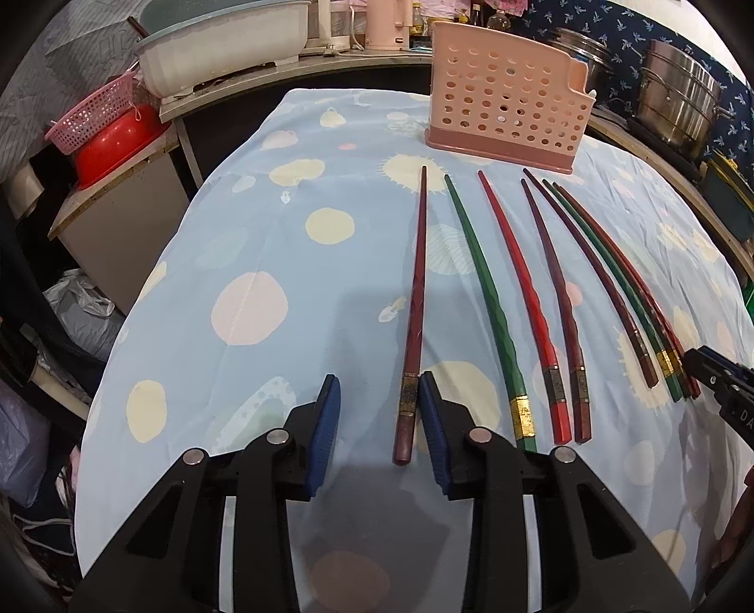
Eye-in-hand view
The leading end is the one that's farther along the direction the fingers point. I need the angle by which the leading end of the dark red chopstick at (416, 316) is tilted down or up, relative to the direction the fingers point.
38 degrees up.
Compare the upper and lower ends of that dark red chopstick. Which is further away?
The upper end.
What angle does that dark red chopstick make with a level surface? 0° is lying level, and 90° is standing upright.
1 degree.
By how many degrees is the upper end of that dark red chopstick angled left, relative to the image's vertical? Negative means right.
-5
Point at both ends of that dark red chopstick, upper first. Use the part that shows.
(424, 166) and (400, 466)
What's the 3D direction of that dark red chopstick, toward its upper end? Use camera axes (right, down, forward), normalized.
[0.14, -0.80, 0.59]
